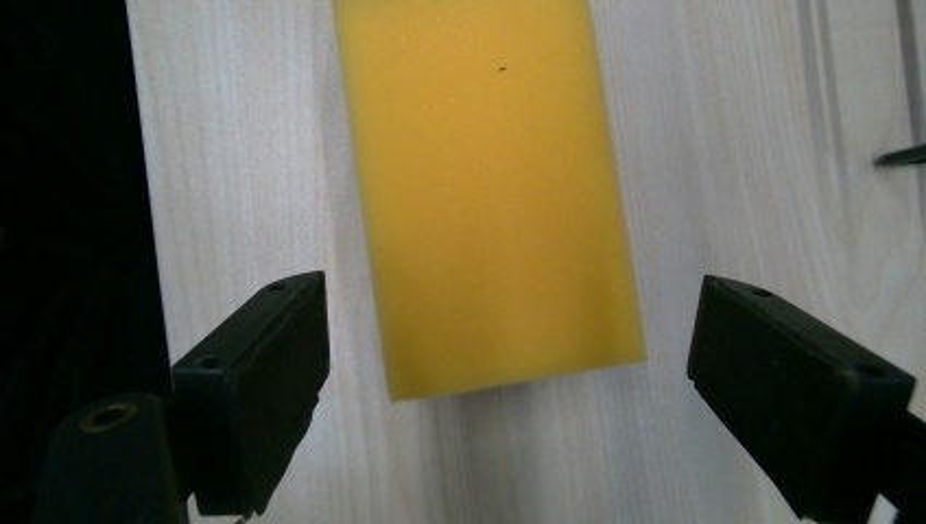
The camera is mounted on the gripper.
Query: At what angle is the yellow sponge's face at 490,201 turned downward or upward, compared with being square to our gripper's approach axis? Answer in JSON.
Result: {"direction": "up", "degrees": 18}
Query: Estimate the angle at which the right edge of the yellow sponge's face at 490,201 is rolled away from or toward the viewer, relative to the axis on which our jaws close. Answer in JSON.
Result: {"direction": "away", "degrees": 1}
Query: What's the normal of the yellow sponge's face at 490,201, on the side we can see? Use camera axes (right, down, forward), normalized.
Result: (0.02, 0.00, -1.00)
